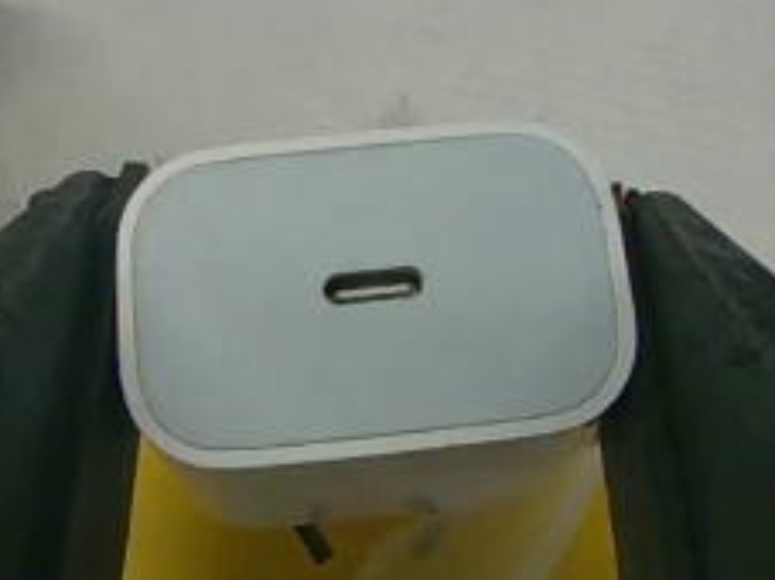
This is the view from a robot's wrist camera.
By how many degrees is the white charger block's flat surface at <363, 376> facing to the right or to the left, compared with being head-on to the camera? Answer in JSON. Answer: {"direction": "none", "degrees": 0}
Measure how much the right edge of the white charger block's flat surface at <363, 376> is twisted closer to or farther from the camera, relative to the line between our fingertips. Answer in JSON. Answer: {"direction": "farther", "degrees": 1}
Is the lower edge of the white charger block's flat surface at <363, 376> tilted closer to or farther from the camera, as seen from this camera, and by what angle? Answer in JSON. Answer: {"direction": "closer", "degrees": 9}
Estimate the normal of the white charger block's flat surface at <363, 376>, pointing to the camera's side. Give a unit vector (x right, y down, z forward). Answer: x=0.01, y=-0.22, z=-0.98
